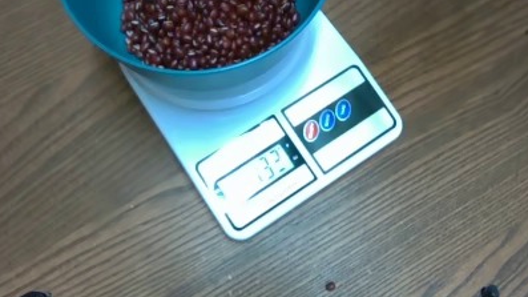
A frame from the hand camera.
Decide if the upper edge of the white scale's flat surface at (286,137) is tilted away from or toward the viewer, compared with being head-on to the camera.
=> away from the viewer
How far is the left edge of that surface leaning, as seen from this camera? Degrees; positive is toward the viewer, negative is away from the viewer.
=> 6
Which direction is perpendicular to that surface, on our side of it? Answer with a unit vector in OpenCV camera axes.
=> x=0.05, y=-0.21, z=-0.98
